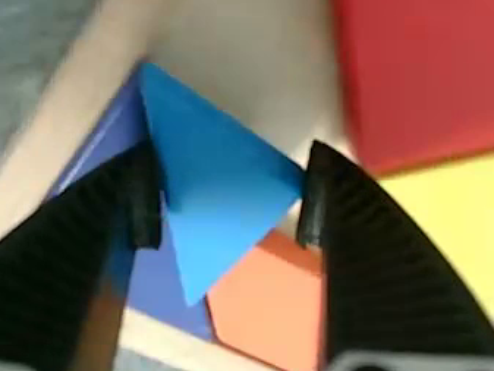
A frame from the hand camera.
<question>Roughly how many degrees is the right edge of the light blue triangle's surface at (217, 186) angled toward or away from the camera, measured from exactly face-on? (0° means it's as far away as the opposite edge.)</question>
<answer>0°</answer>
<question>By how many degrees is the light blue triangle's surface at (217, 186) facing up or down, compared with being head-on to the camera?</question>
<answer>25° down</answer>
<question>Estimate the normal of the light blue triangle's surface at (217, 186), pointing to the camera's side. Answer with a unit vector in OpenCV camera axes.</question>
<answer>[0.04, 0.42, -0.90]</answer>
